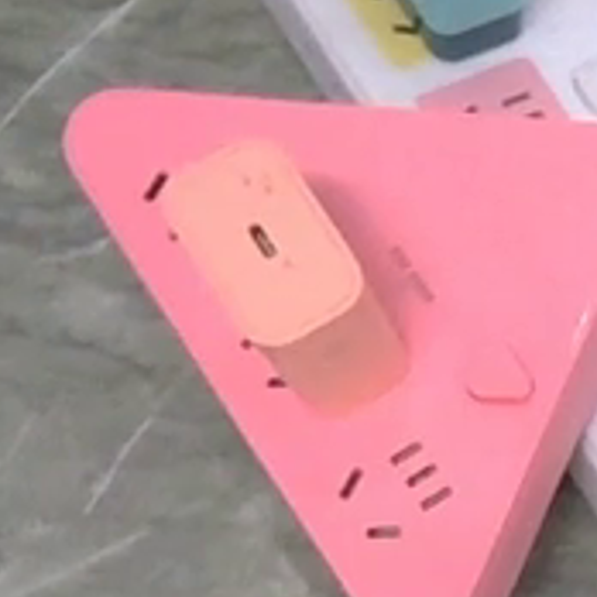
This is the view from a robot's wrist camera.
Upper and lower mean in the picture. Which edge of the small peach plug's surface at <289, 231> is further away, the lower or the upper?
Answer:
the upper edge
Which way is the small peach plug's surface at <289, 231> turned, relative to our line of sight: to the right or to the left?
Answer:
left
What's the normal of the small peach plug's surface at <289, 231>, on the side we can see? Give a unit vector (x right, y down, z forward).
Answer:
x=-0.27, y=-0.44, z=-0.86
